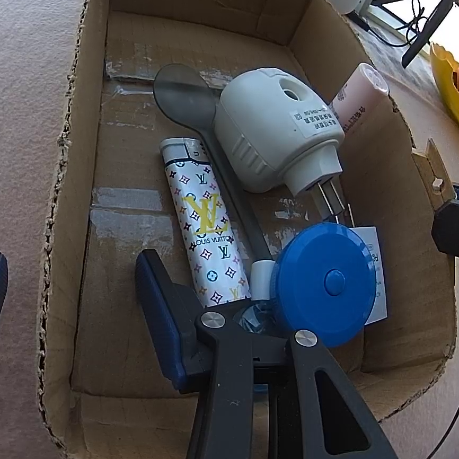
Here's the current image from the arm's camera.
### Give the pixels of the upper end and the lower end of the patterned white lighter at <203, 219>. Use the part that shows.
<178, 135> and <223, 305>

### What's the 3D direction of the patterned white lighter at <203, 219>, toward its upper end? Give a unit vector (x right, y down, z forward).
[-0.27, -0.89, 0.36]

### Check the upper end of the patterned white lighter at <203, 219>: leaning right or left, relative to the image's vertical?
Left

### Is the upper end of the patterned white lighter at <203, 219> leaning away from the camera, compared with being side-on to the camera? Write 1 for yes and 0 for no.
1

